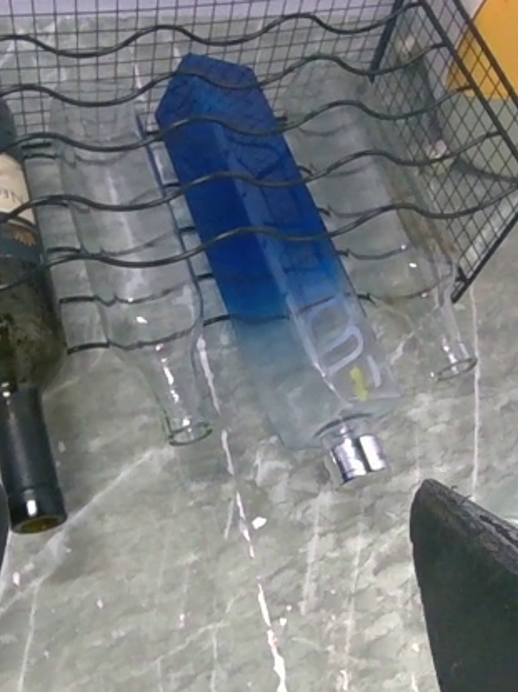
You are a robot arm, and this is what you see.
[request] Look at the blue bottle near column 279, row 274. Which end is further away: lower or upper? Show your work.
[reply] Ends: upper column 190, row 55; lower column 361, row 477
Axis, lower to upper (right, down, forward): x=-0.32, y=-0.85, z=0.40
Result: The upper end
